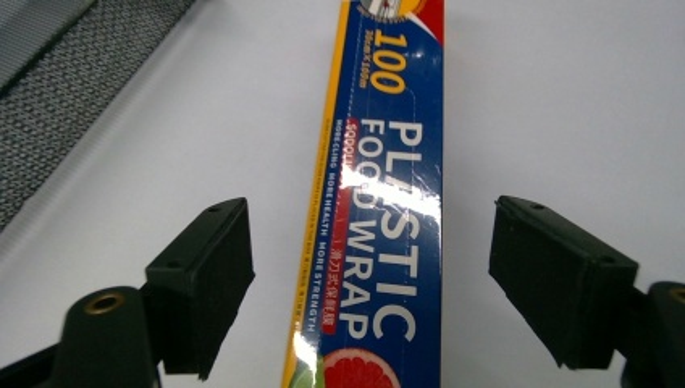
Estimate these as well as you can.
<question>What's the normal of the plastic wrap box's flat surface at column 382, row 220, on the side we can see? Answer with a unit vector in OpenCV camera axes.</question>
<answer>(-0.06, -0.37, -0.93)</answer>
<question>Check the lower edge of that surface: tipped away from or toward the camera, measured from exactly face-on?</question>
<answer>toward</answer>
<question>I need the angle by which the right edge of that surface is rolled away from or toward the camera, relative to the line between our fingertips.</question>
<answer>toward by 4 degrees</answer>
